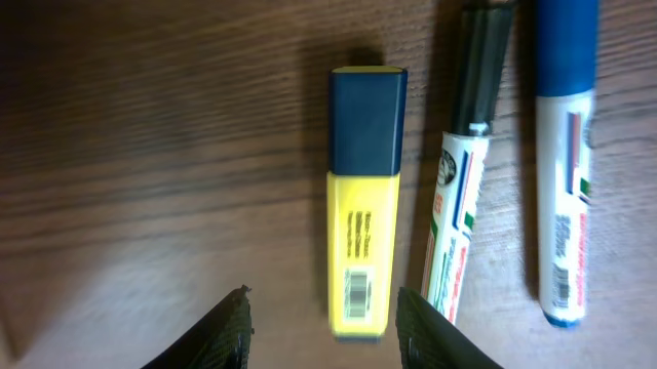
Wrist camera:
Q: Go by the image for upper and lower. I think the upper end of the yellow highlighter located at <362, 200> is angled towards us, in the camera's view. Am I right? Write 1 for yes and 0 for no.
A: 1
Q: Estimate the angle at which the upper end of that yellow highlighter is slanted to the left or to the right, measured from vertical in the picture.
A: to the right by 2°
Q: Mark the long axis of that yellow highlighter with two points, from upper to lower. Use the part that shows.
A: <367, 67> and <357, 339>
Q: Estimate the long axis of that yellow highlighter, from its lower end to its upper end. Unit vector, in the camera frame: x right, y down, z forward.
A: x=-0.01, y=-0.91, z=-0.42
